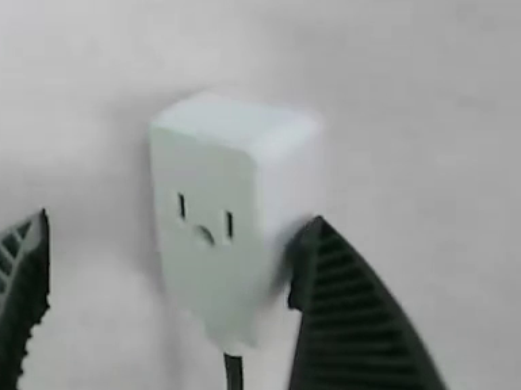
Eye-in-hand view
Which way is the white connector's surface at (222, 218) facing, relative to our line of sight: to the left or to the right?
Left.
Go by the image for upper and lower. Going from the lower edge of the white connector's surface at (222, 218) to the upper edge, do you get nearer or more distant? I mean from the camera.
Nearer.
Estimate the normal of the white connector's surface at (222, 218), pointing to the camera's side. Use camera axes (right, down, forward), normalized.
(-0.45, 0.48, -0.75)
